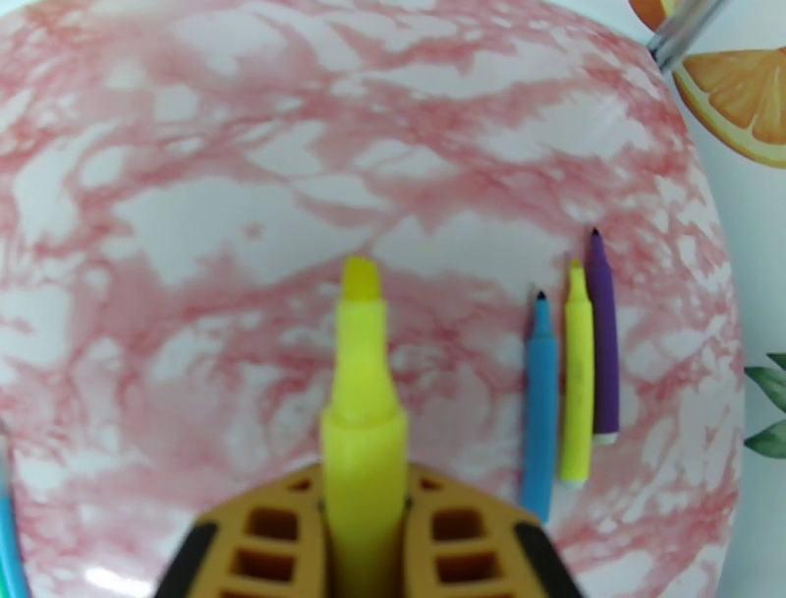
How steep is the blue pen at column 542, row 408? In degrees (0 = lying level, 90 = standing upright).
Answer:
2 degrees.
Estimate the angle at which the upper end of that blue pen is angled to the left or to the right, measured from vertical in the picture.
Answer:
1 degree right.
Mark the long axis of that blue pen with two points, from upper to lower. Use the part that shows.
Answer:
column 539, row 291 and column 534, row 523
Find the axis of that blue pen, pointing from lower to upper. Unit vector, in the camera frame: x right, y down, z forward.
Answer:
(0.04, -0.96, 0.27)
